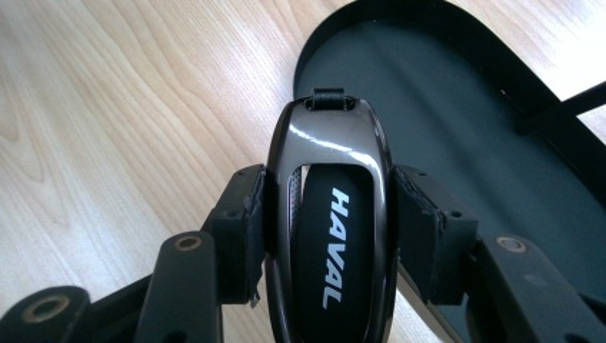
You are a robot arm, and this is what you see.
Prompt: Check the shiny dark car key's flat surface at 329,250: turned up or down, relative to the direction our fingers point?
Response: up

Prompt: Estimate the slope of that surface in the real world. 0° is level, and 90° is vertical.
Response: 7 degrees

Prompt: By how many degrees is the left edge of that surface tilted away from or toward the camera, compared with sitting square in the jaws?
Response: 3 degrees away

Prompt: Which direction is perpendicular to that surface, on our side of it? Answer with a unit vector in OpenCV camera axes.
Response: (-0.05, -0.10, -0.99)

